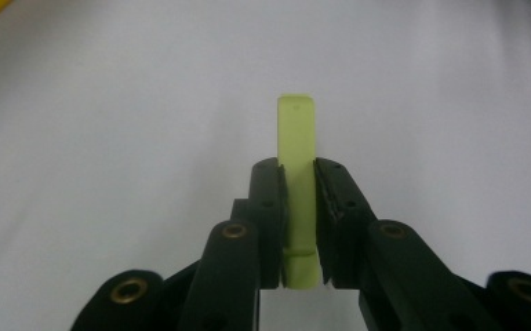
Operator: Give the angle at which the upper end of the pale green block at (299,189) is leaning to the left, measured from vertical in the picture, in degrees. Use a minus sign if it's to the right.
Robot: 2
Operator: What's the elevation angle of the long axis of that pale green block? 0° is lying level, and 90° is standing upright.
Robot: 15 degrees
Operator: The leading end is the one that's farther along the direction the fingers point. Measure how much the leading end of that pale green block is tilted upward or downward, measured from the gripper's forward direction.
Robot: up by 62 degrees
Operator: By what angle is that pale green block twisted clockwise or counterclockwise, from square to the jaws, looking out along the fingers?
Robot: CCW by 2 degrees
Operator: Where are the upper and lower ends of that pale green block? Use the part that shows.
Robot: (295,95) and (303,288)
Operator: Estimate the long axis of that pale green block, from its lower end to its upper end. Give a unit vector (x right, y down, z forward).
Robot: (-0.02, -0.99, 0.17)
